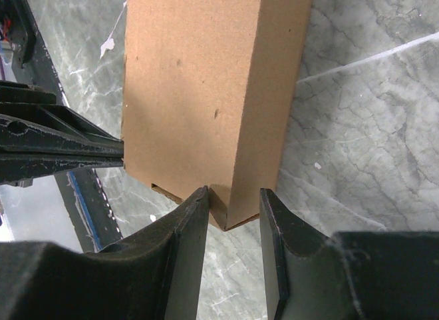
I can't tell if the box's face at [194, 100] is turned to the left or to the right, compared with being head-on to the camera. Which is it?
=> left
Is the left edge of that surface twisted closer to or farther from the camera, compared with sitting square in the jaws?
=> farther
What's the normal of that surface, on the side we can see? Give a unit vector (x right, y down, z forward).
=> (-0.66, 0.16, -0.73)
